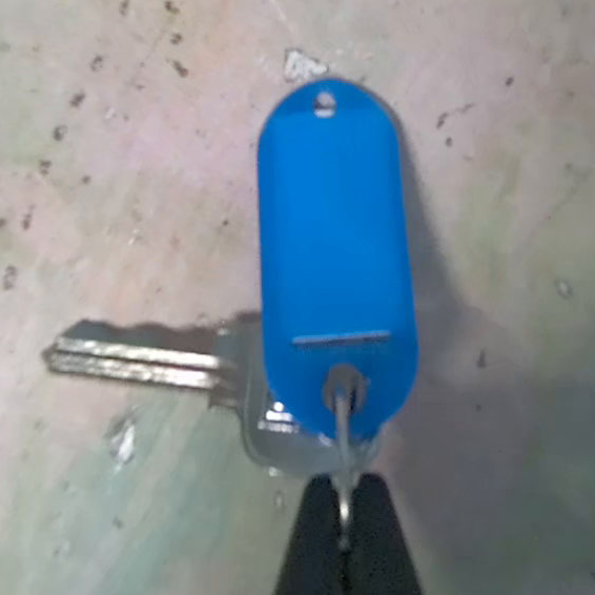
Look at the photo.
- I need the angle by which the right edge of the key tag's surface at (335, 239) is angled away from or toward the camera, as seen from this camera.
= 5 deg away from the camera
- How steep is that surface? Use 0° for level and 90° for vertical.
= 14 deg
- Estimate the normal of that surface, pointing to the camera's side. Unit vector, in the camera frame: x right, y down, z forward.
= [0.03, 0.01, -1.00]
